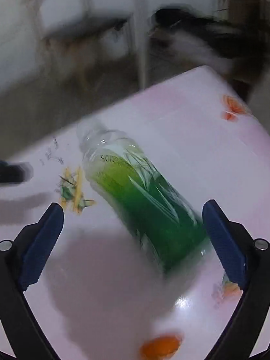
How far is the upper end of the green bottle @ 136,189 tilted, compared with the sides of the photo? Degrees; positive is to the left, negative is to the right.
39
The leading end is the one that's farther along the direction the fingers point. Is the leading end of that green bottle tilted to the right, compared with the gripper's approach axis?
No
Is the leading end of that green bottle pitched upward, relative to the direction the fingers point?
Yes
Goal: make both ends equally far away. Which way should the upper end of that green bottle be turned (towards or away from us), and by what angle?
Turn it towards us by 29 degrees
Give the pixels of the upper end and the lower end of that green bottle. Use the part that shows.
83,121 and 190,254
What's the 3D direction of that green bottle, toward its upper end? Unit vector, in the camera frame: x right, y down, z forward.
[-0.57, -0.70, 0.44]
